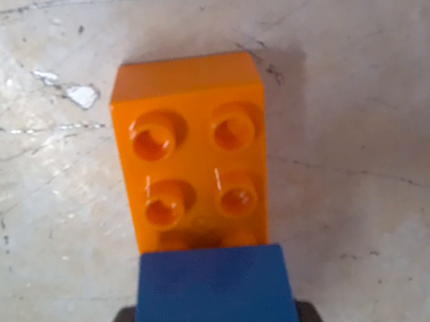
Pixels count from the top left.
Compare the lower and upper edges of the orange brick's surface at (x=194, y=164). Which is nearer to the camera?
upper
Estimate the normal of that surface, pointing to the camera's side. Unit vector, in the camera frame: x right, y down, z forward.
[0.13, 0.50, -0.86]
